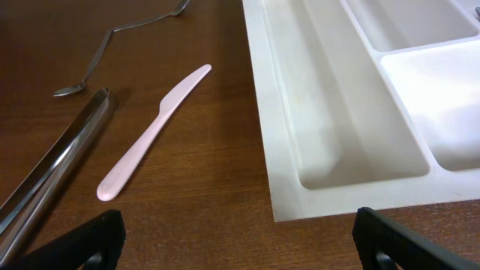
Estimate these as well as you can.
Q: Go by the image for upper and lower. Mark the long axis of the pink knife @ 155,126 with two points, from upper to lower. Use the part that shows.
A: 204,60 and 101,199
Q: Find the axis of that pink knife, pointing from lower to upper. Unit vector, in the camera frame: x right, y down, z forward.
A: [0.44, -0.80, 0.42]
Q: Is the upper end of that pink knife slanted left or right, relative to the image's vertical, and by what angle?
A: Right by 36 deg
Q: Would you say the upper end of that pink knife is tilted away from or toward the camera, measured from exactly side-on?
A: Away from the camera
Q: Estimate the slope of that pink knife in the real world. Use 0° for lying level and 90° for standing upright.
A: 1 deg
